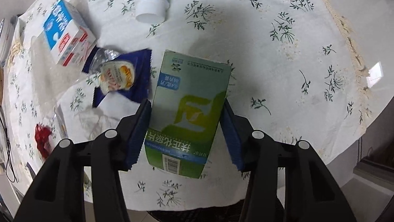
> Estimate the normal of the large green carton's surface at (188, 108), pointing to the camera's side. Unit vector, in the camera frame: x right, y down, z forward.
(-0.11, 0.14, -0.98)
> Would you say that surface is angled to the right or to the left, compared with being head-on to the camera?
to the left
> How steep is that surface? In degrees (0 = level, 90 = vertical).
3°
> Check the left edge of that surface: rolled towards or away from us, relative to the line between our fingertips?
away from us
